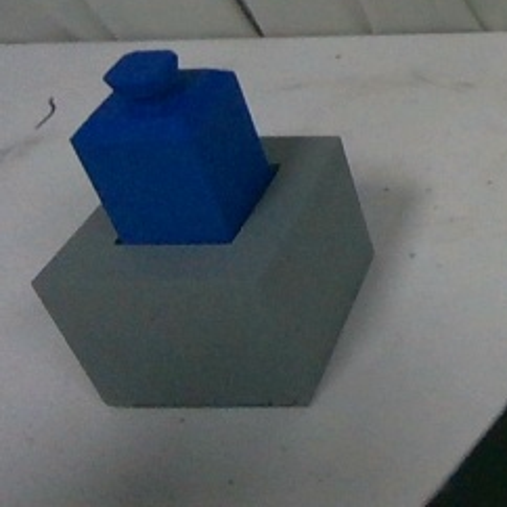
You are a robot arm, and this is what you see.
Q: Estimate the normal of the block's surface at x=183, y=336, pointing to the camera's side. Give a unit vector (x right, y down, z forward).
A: (-0.35, 0.69, -0.64)
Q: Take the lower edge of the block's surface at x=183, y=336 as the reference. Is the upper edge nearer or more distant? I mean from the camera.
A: Nearer.
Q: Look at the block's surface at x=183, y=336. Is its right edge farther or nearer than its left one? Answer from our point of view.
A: Nearer.
